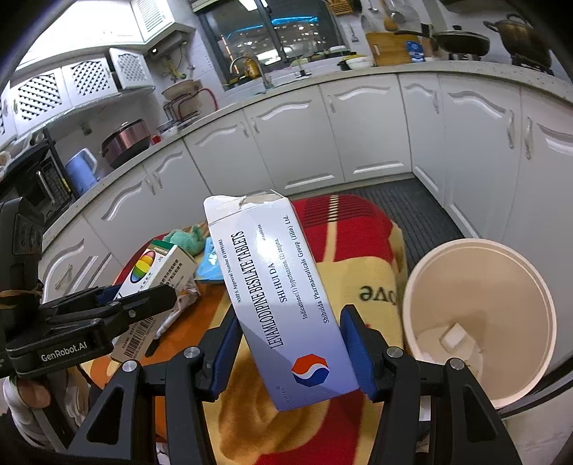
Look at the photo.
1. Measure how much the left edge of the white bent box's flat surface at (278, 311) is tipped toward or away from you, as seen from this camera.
away by 5°
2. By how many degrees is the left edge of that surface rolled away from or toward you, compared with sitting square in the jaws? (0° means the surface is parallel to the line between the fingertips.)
away by 3°
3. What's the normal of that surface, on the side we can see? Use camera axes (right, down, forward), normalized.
x=-0.06, y=-0.24, z=-0.97
